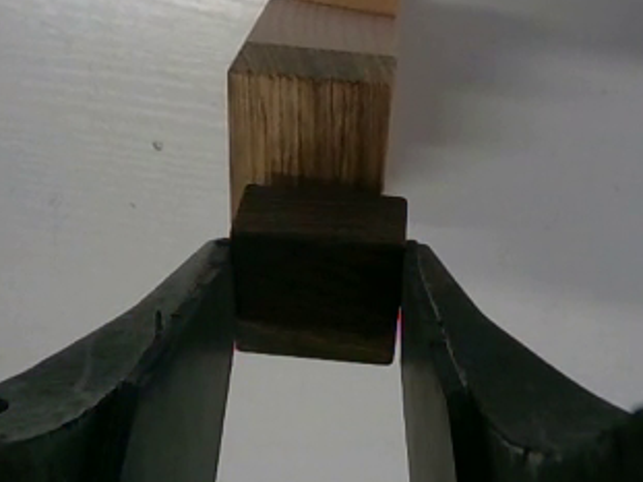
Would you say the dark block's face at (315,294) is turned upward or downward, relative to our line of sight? Down.
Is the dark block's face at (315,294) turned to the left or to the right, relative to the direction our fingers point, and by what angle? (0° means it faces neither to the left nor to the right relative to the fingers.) 1 deg left.
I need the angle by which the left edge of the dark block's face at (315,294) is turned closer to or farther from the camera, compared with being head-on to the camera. 5 deg farther.
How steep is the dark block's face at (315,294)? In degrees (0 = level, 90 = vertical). 6 deg.
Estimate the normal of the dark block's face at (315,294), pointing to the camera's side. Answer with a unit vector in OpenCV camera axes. (-0.06, 0.54, -0.84)
